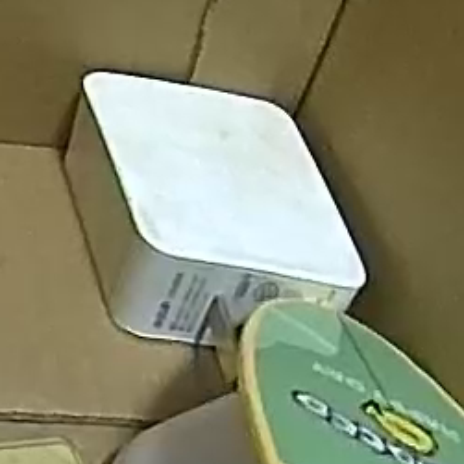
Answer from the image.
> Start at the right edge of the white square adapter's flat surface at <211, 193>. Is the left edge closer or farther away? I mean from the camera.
closer
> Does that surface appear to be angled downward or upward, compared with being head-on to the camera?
up
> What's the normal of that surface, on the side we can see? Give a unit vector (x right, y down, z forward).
(0.33, -0.68, -0.65)
